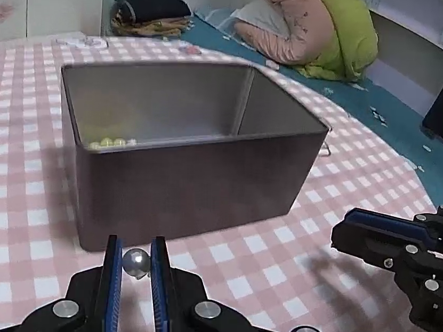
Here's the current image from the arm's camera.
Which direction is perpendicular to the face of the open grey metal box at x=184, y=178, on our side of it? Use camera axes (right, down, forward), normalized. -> (0.45, 0.62, -0.65)
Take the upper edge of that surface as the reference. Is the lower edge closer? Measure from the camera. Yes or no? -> No
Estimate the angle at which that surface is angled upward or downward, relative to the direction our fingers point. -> 24 degrees down
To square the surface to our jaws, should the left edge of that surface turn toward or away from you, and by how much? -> Turn it 15 degrees away from me
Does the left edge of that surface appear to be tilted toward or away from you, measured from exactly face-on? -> Toward
